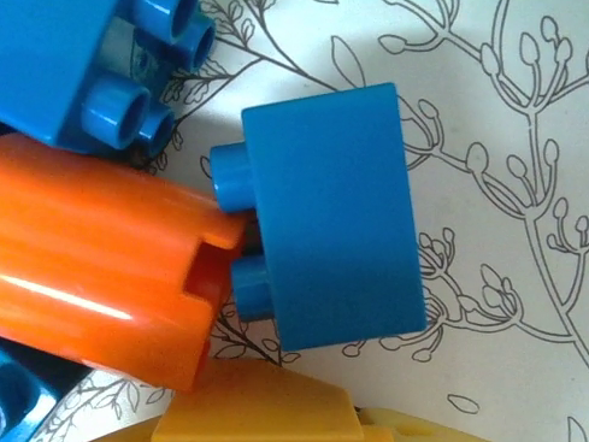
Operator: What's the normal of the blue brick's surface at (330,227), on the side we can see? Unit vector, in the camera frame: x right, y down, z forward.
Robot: x=0.03, y=0.04, z=-1.00
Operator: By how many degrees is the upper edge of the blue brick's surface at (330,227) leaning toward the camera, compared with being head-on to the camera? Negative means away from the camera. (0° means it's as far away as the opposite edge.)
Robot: 3
